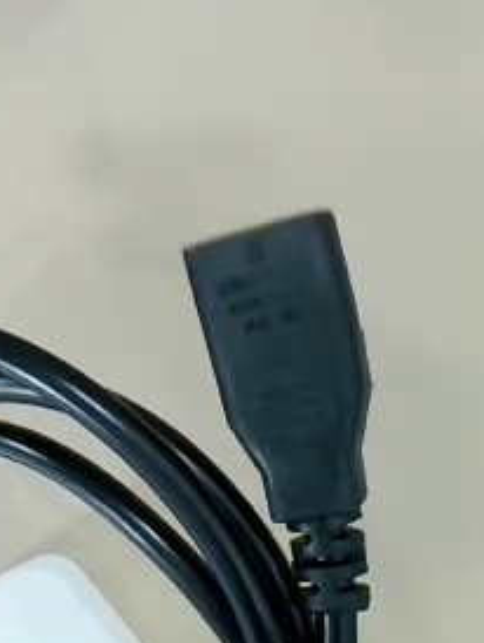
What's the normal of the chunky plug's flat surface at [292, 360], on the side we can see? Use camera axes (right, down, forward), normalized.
[-0.19, 0.09, -0.98]
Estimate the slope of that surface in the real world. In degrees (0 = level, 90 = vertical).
11°
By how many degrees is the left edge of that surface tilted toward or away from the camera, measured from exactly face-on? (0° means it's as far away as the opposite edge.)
away by 8°
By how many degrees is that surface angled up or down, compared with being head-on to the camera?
down by 8°
